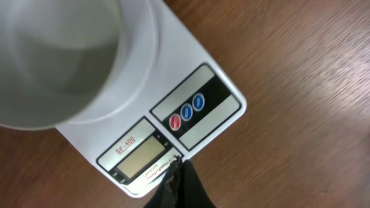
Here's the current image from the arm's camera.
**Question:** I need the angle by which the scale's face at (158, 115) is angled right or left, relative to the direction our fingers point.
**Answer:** 2 degrees right

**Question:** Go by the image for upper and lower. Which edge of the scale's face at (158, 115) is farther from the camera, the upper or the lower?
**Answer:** lower

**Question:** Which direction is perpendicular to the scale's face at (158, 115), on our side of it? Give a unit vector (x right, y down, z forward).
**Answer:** (0.03, 0.20, -0.98)

